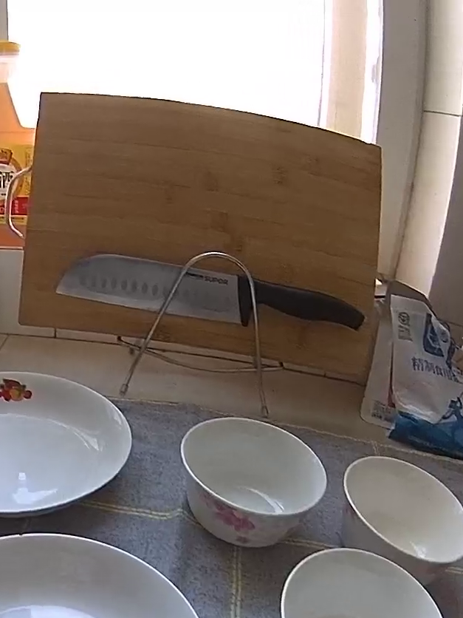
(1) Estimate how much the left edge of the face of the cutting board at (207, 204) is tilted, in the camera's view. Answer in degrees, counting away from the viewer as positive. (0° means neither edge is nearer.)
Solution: -6
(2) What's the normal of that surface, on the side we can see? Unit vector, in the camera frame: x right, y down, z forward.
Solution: [0.15, -0.04, -0.99]
